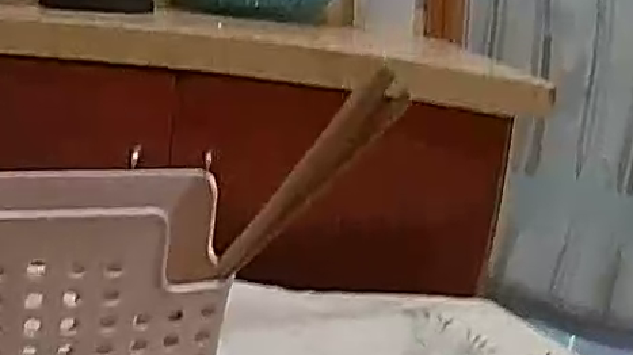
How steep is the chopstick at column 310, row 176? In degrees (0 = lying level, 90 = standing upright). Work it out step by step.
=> Ends: upper column 397, row 74; lower column 217, row 275
Axis, lower to upper (right, down, forward): (0.66, -0.68, -0.31)
Up: (0.15, -0.96, -0.22)
Result: 56°
